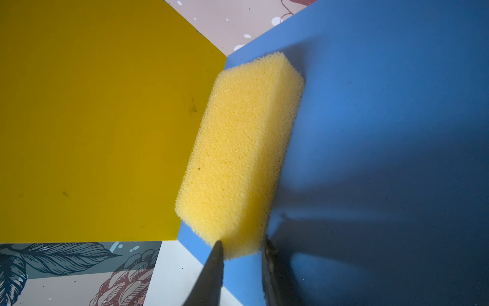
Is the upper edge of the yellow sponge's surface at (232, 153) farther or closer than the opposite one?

Farther.

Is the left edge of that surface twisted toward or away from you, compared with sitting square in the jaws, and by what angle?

Away by 38°.

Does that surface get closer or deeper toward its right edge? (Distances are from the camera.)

Closer.

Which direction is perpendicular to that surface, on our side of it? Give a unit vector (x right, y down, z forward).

(-0.60, -0.26, -0.75)

